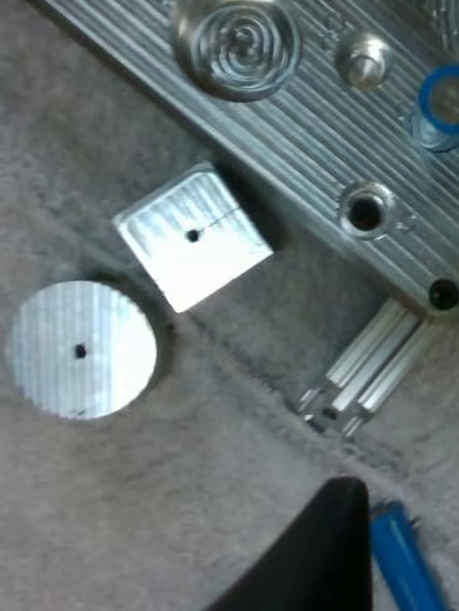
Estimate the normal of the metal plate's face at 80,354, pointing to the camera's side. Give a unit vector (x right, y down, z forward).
(-0.15, 0.08, -0.99)
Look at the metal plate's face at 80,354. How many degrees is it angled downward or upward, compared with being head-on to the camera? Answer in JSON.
{"direction": "down", "degrees": 8}
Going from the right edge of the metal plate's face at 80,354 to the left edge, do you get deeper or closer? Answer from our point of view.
Deeper
